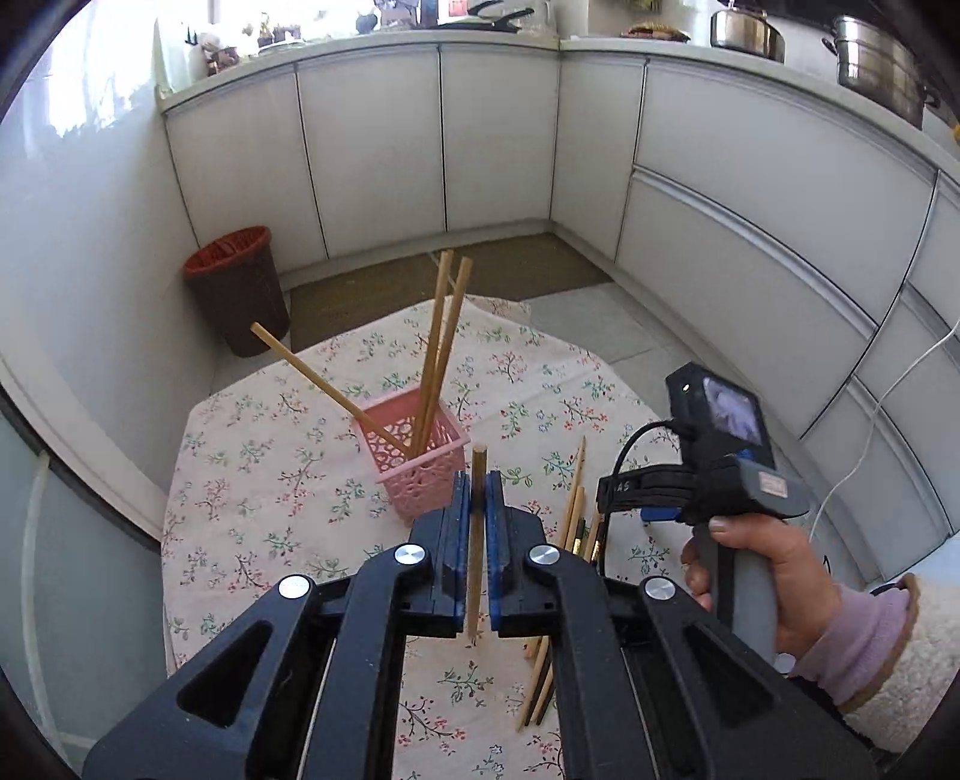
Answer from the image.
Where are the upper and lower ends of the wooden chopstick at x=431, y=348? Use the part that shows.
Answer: x=449, y=250 and x=416, y=448
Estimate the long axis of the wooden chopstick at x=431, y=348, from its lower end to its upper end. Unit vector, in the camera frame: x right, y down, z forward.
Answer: [0.17, -0.98, -0.12]
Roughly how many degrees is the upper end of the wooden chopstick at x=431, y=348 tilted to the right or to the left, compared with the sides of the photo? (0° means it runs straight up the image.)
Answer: right by 9°
